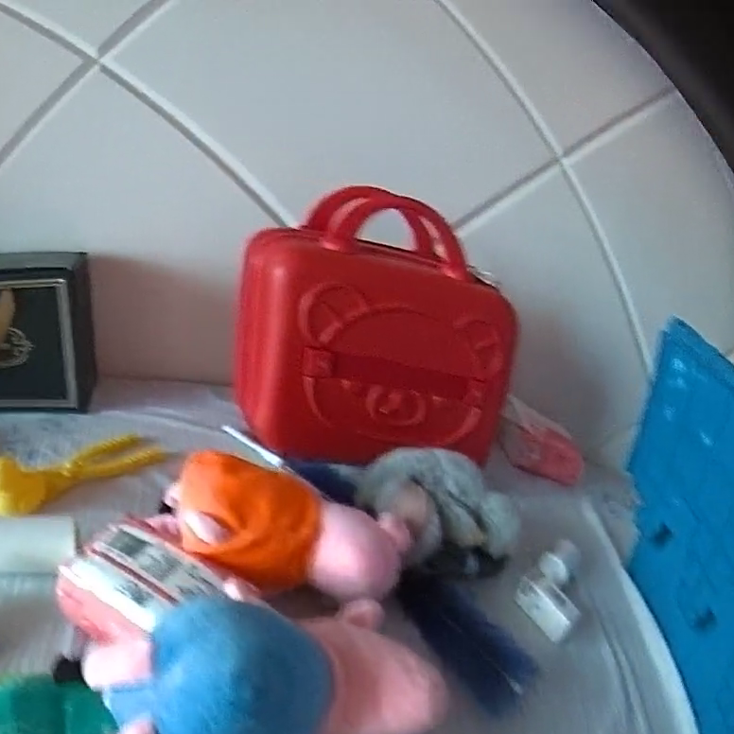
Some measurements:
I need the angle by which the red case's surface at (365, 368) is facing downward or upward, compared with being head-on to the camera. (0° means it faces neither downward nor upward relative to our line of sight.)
19 deg down
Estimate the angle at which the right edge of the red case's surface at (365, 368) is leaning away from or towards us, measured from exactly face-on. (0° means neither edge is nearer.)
20 deg away
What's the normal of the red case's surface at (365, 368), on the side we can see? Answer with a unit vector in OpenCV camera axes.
x=0.33, y=0.30, z=-0.90
